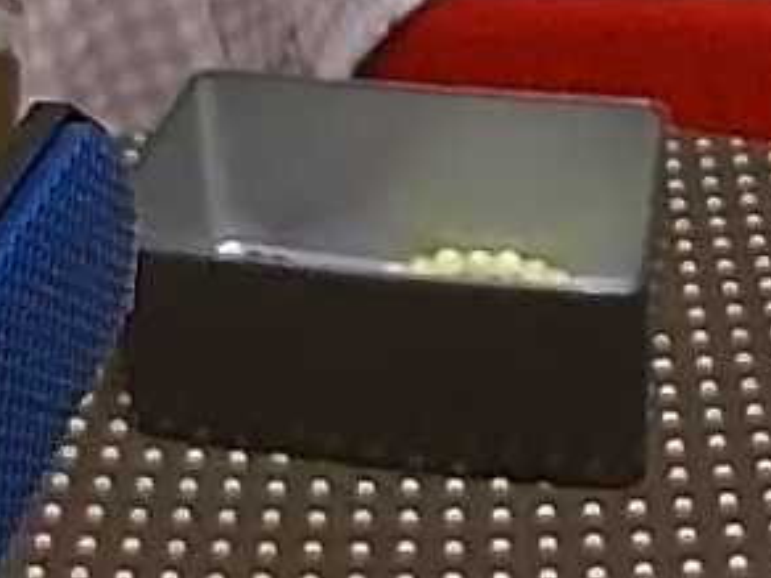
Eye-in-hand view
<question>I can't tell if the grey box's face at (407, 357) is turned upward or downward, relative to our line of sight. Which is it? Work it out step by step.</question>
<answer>Normal (right, down, forward): (-0.20, 0.60, -0.77)
Result: Downward</answer>
